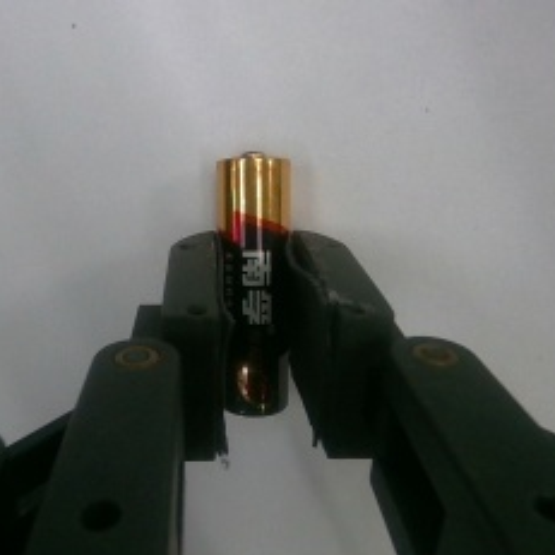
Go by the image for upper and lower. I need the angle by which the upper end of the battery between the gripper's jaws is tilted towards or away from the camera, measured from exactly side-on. 7 degrees towards the camera
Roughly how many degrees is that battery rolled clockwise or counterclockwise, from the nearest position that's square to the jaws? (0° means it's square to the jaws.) 3 degrees counterclockwise
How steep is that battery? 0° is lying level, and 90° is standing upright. 1 degree
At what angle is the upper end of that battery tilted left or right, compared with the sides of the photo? 2 degrees left
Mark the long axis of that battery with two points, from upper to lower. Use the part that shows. (250, 152) and (259, 414)
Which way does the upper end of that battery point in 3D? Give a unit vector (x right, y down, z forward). [-0.03, -0.99, -0.11]
